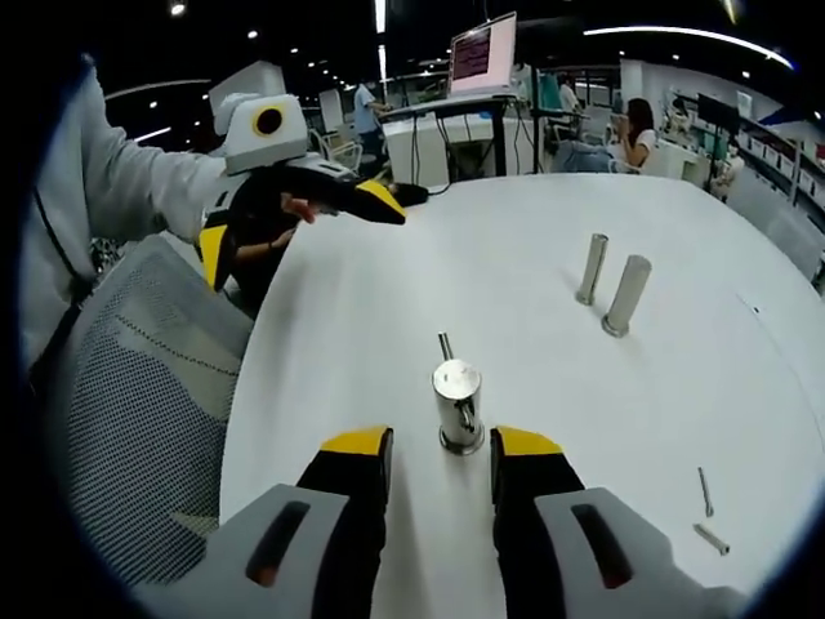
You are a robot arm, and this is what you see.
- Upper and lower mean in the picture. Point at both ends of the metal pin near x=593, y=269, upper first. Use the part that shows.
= x=601, y=234 and x=583, y=304
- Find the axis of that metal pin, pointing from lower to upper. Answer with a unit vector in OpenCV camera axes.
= [-0.16, -0.74, -0.66]
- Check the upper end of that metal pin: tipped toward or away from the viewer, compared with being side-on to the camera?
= toward
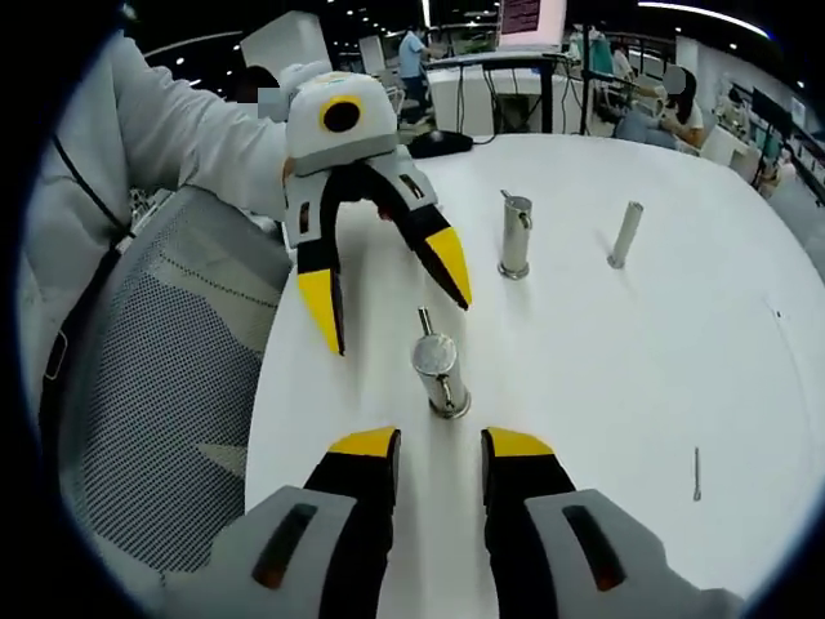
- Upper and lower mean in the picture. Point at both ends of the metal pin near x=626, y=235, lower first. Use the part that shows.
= x=613, y=267 and x=637, y=202
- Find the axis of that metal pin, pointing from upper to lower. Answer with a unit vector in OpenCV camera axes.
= [0.19, 0.60, 0.78]
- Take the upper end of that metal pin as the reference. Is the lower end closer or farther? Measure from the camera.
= farther
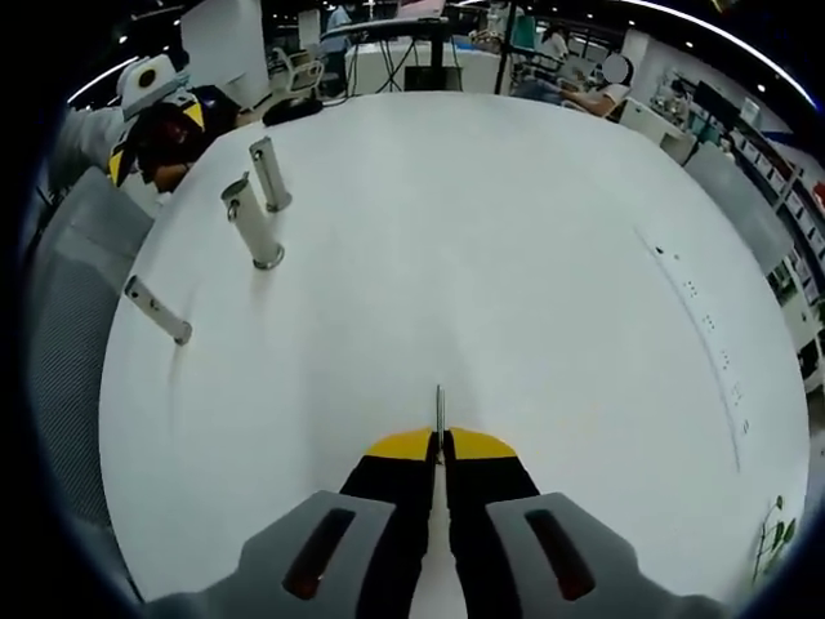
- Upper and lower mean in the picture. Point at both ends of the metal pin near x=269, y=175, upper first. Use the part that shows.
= x=258, y=140 and x=282, y=209
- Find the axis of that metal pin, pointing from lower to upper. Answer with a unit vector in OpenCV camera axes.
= [0.02, -0.48, -0.88]
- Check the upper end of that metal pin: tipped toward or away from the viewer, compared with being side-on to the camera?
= toward
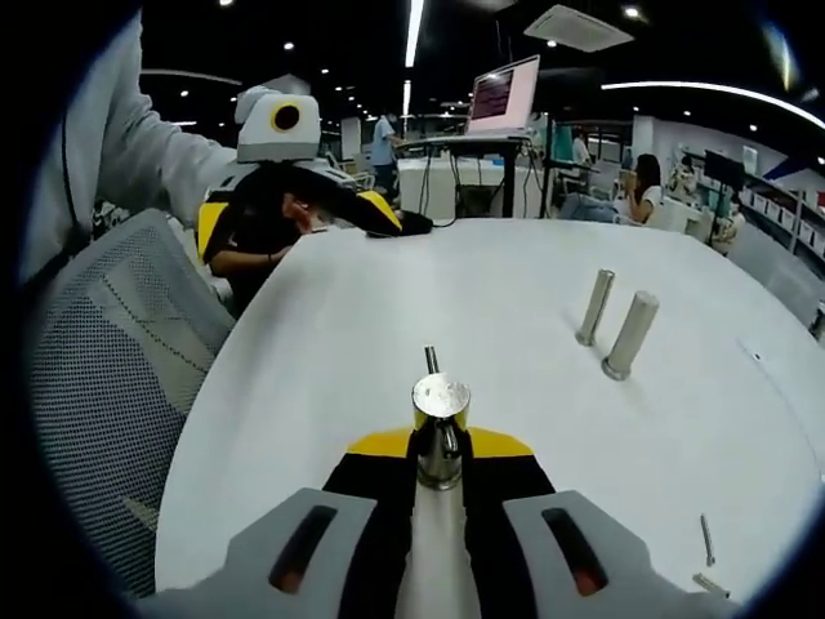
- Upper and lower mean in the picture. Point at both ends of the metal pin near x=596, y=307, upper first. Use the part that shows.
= x=608, y=270 and x=582, y=344
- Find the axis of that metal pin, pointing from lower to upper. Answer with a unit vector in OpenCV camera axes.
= [-0.03, -0.83, -0.55]
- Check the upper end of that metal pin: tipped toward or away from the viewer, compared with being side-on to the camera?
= toward
